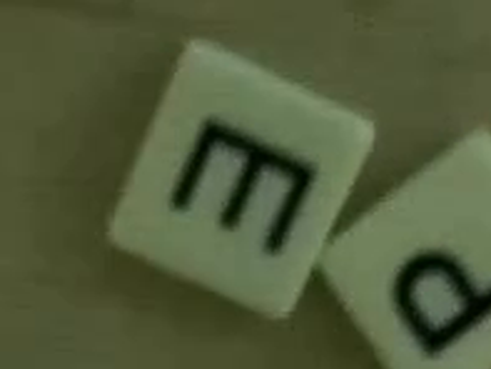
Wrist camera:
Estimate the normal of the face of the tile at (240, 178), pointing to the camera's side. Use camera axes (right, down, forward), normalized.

(0.13, 0.08, -0.99)

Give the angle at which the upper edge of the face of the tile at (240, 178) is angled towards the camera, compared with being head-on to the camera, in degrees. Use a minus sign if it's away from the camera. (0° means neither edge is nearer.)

5

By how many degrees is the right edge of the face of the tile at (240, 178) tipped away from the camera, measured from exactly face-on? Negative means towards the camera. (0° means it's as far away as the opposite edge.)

7

